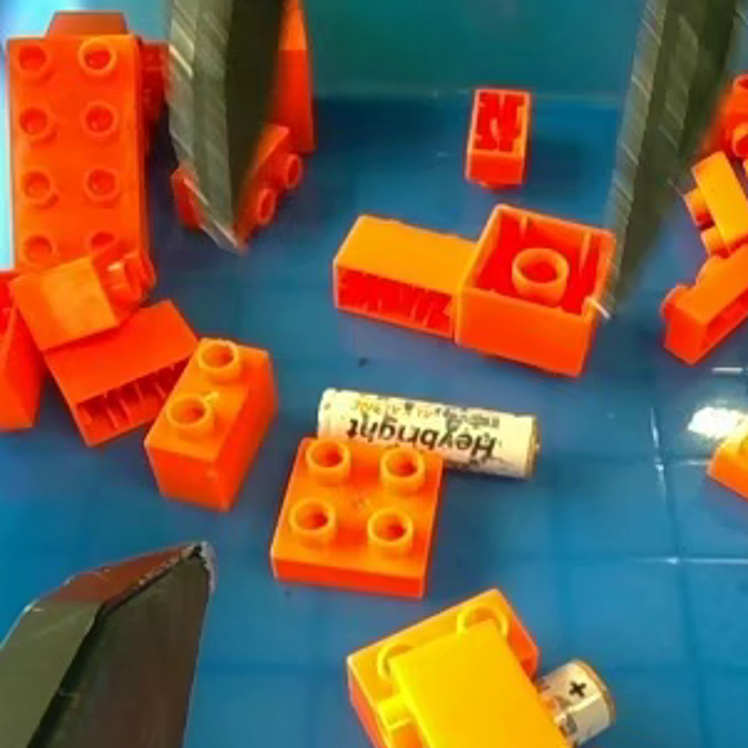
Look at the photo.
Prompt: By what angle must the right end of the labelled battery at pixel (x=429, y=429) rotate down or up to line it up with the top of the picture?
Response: Turn it 12° up

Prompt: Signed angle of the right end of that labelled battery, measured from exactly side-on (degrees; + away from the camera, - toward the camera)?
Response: -3

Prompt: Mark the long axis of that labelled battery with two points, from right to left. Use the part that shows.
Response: (x=537, y=453) and (x=319, y=405)

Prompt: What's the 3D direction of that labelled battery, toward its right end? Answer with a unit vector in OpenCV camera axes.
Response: x=0.97, y=0.21, z=-0.12

